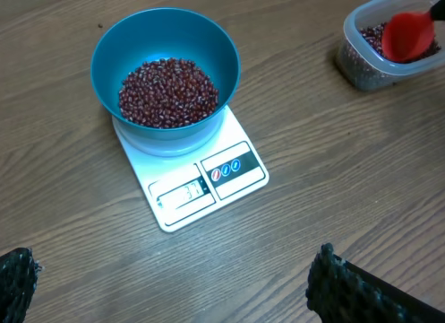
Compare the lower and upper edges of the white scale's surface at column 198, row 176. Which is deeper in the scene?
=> upper
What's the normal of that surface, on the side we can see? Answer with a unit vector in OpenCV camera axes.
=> (0.19, -0.28, -0.94)
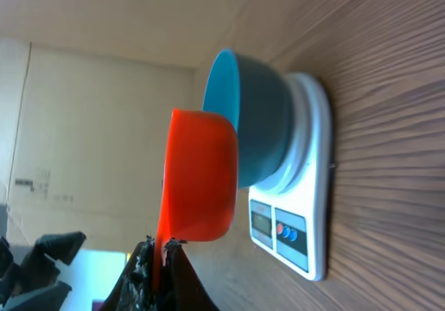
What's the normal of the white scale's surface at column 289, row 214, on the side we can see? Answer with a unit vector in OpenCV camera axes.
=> (-0.95, -0.01, -0.30)
